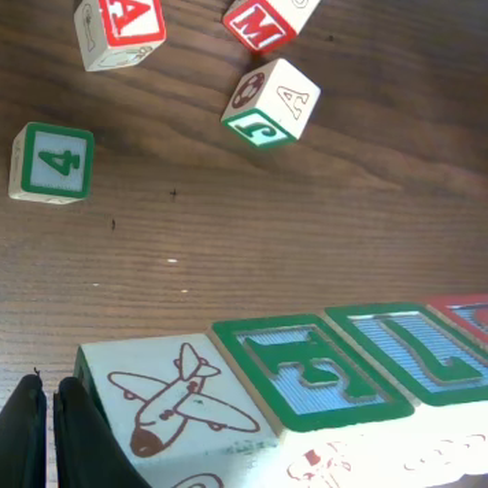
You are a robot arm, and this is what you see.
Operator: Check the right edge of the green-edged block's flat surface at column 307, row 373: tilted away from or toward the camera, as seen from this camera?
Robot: Away from the camera.
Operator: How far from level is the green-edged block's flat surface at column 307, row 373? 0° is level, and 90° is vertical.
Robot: 56 deg.
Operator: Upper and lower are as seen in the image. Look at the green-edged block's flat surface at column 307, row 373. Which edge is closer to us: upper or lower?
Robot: The lower edge.
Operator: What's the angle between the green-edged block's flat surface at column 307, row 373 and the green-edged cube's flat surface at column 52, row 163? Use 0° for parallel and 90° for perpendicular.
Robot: 56 deg.
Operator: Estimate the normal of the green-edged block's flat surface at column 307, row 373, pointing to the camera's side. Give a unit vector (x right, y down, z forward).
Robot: [0.25, -0.81, -0.52]
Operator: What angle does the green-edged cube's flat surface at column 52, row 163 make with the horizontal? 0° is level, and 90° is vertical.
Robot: 0 deg.
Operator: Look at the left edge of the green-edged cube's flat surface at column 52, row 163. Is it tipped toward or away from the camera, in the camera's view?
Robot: Toward the camera.
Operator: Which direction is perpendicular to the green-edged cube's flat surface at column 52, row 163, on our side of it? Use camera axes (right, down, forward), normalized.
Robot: [0.62, 0.01, -0.78]
